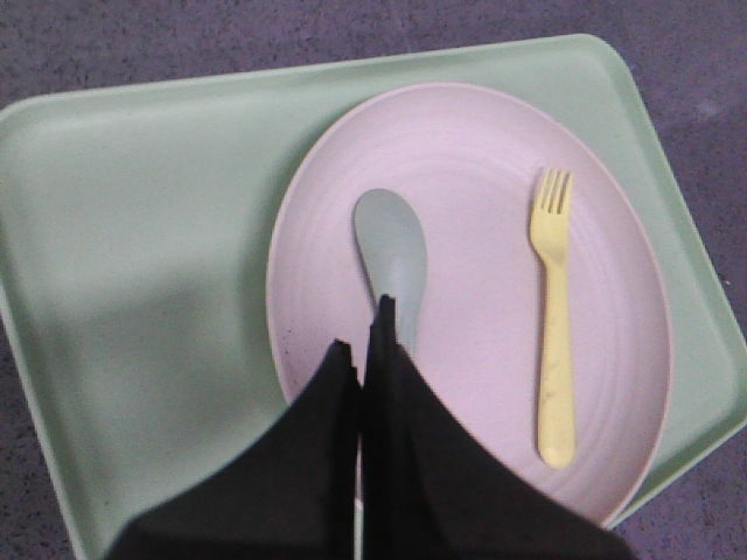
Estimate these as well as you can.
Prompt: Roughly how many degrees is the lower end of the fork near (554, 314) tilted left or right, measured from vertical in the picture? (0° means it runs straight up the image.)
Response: 1 deg right

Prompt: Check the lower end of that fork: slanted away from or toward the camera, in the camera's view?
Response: toward

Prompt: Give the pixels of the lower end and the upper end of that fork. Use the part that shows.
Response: (558, 468) and (551, 169)

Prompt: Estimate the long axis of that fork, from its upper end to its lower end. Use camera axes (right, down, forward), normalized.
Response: [-0.09, 0.95, -0.30]

